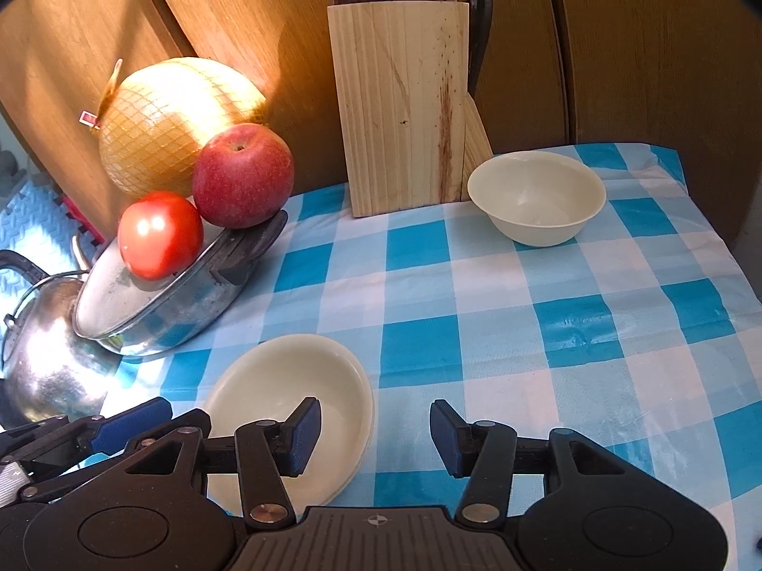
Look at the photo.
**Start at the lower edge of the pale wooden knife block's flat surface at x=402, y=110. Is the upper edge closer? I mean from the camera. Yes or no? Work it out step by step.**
Normal (right, down, forward): x=-0.07, y=0.72, z=-0.69
Result: Yes.

